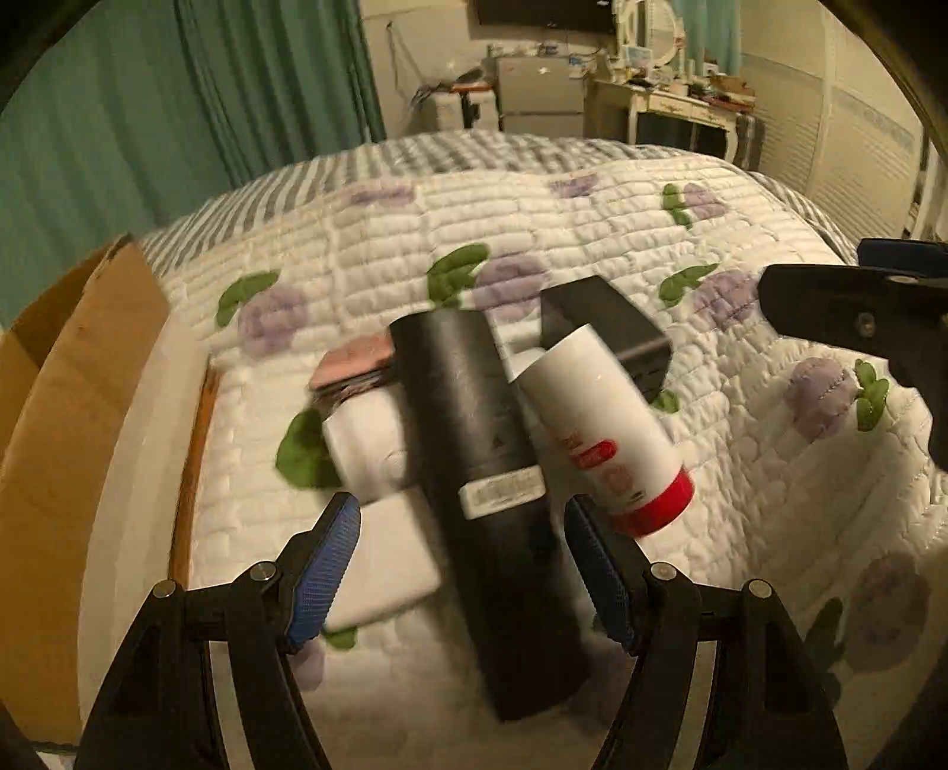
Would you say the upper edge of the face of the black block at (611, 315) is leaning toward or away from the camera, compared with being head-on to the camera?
Away
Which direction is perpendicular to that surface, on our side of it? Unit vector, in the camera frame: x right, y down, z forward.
x=-0.14, y=-0.66, z=-0.74
